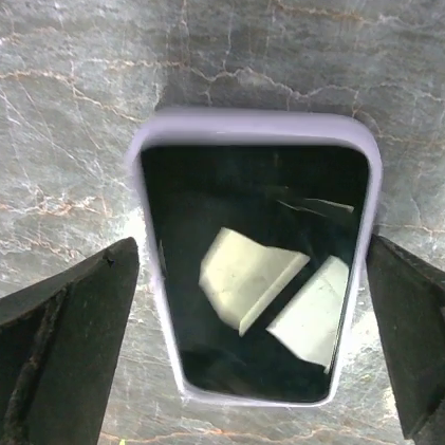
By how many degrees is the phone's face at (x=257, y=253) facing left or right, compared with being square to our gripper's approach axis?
left by 6°
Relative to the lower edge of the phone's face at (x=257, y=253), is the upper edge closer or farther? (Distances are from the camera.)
closer
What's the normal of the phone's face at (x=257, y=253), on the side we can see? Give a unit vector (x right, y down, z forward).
[-0.17, 0.62, -0.77]
